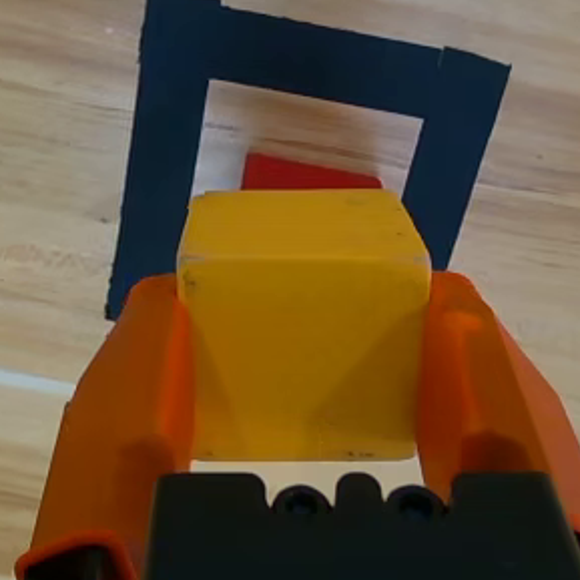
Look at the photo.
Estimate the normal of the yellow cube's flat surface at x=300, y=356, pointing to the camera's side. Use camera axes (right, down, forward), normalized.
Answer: (0.00, 0.45, -0.89)
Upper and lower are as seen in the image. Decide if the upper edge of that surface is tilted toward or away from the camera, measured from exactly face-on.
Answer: toward
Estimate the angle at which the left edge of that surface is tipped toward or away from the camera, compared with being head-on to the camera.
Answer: toward by 1°
